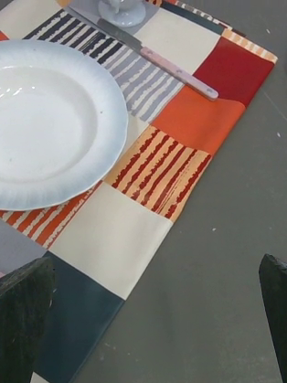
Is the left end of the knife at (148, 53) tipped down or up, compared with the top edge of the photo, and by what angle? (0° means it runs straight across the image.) Up by 33 degrees
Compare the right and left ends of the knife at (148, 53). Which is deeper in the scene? The left end
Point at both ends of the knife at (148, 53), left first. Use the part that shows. (71, 4) and (217, 98)
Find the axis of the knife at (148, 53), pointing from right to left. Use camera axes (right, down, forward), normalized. [-0.79, -0.57, 0.23]
